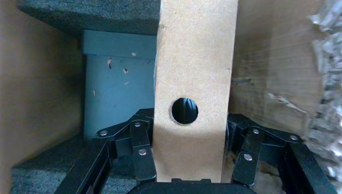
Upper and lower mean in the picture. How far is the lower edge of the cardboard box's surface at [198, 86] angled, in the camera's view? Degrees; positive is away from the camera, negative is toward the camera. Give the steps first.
Normal (right, down, forward): x=-0.06, y=0.10, z=-0.99
Result: 2
